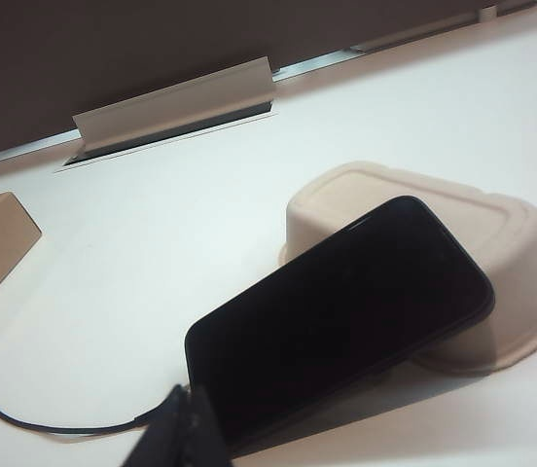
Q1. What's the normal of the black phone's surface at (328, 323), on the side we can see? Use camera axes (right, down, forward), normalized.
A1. [-0.48, -0.50, -0.72]

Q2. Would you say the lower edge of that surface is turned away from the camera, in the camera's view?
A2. No.

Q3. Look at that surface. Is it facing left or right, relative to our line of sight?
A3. Left.

